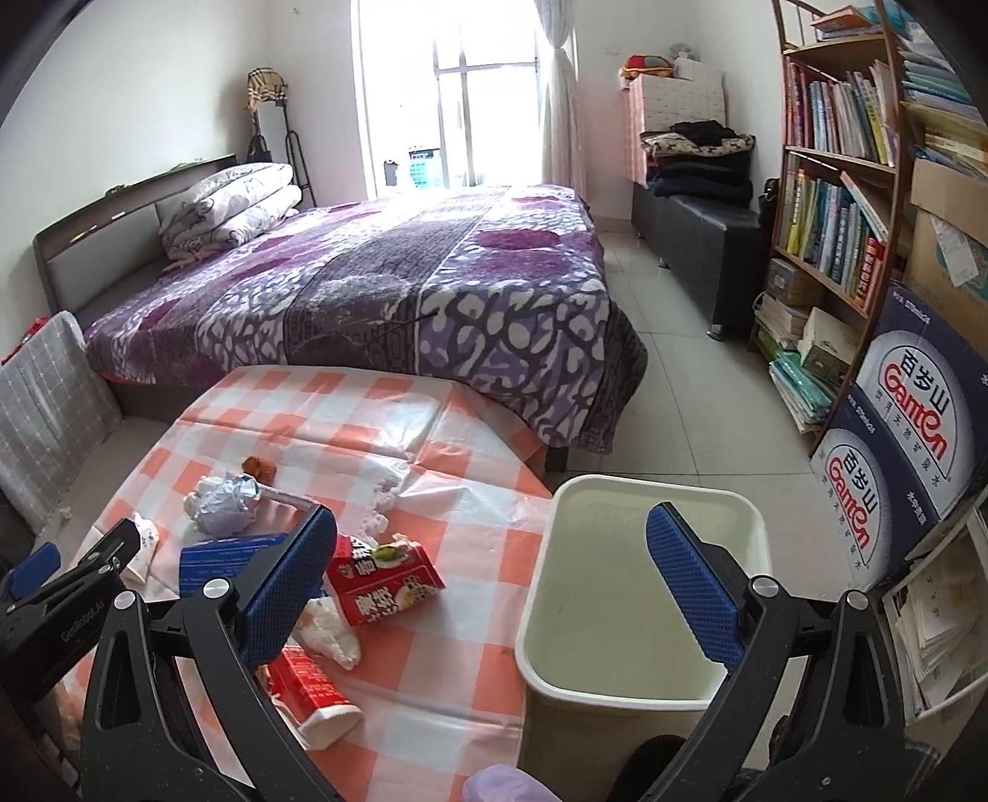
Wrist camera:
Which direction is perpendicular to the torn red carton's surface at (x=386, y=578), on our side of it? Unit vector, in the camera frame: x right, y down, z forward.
(0.10, -0.10, -0.99)

